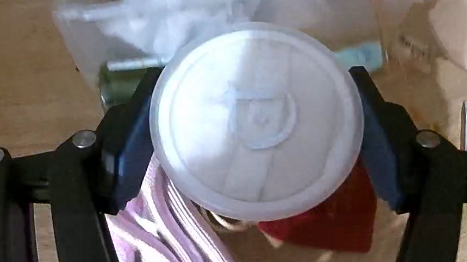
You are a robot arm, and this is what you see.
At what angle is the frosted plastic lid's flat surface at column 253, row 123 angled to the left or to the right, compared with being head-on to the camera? 7° to the right
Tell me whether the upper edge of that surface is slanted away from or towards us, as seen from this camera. Away from us
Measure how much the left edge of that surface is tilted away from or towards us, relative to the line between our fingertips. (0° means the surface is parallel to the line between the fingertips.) 7° towards us
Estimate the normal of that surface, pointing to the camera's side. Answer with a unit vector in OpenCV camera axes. (0.07, -0.24, -0.97)
